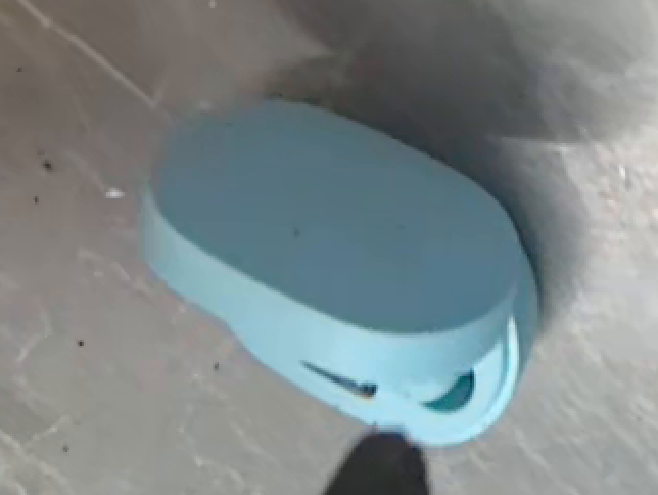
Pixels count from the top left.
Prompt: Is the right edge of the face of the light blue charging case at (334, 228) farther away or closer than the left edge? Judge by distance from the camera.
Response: farther away

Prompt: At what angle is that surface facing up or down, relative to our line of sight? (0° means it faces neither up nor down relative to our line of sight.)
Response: up by 45 deg

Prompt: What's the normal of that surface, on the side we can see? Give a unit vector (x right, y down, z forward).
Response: (0.14, -0.69, -0.71)

